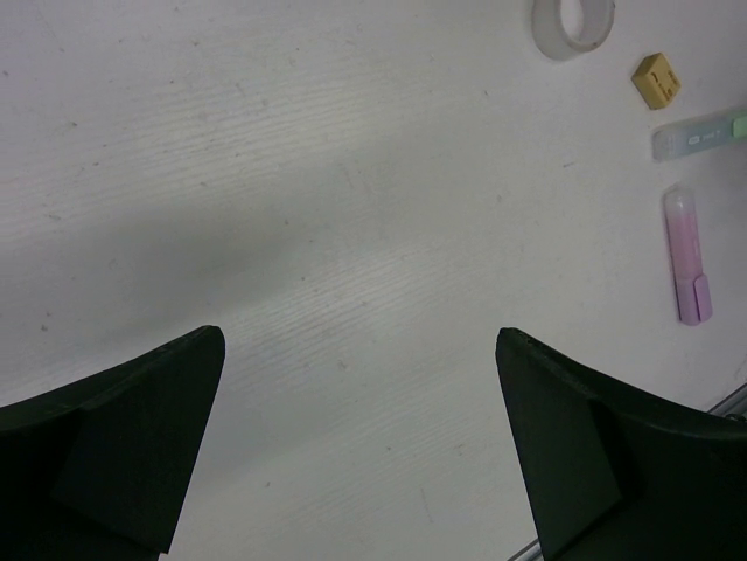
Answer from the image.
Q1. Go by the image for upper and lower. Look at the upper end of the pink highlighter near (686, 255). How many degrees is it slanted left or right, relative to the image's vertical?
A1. 8 degrees left

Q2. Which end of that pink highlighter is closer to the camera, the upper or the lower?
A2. the upper end

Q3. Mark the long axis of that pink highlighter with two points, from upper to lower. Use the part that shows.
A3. (676, 186) and (696, 325)

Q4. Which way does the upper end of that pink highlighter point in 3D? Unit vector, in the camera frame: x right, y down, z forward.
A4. [-0.33, -0.91, -0.27]

